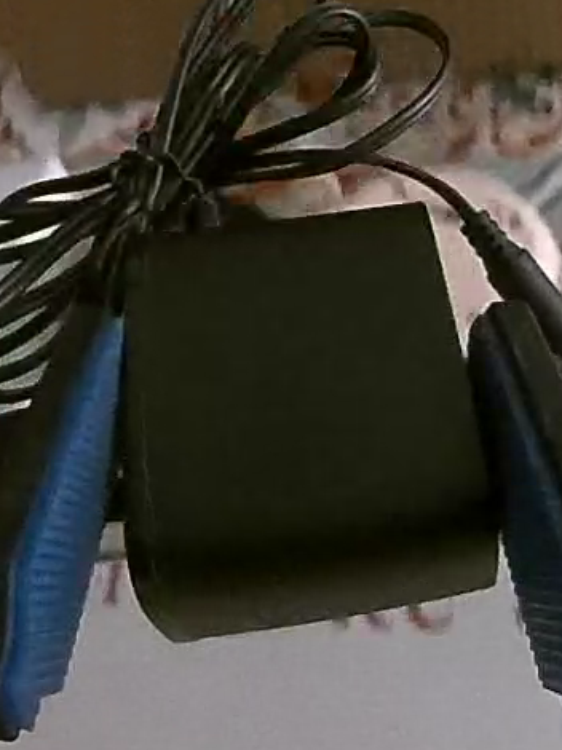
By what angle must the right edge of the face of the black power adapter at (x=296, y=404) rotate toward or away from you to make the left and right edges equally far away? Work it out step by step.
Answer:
Normal (right, down, forward): x=-0.07, y=-0.49, z=-0.87
Result: Turn it 3 degrees away from me
